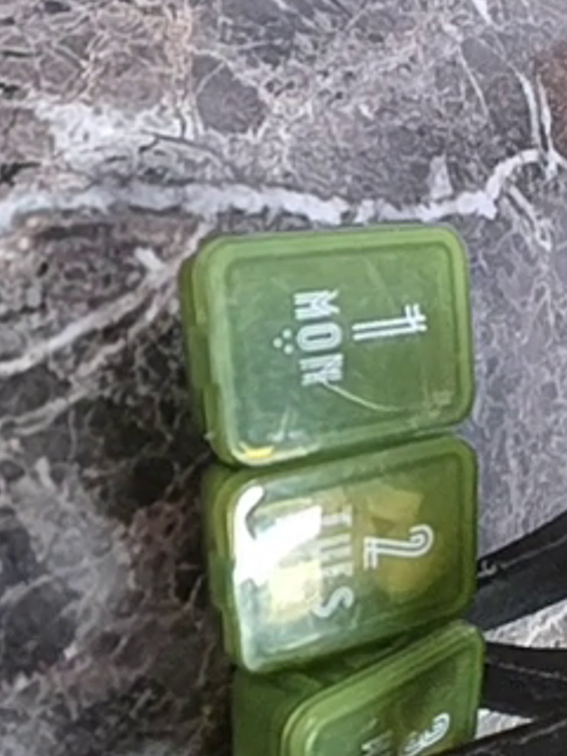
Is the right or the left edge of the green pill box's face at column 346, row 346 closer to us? Left
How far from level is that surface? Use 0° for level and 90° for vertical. 19 deg
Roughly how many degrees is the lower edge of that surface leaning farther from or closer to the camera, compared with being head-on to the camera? Farther by 3 deg
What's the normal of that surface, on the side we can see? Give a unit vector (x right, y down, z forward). x=0.46, y=0.08, z=-0.89
